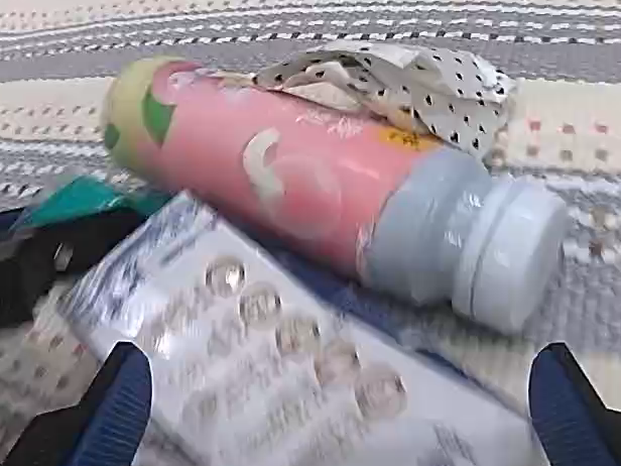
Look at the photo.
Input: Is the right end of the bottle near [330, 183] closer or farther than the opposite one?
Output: closer
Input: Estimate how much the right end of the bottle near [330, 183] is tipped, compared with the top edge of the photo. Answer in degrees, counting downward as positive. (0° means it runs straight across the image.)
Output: 24
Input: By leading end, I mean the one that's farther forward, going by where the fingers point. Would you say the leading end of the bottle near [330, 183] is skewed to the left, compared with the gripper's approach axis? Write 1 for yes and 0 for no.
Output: 1
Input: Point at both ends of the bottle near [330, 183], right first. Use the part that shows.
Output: [550, 282] and [110, 84]
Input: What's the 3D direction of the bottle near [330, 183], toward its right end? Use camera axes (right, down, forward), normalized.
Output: (0.78, 0.39, -0.49)
